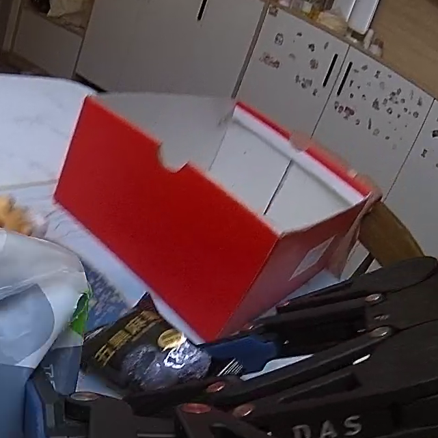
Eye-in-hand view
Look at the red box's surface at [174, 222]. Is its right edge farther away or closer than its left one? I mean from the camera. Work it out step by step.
Normal (right, down, forward): x=-0.51, y=0.15, z=-0.85
Result: closer
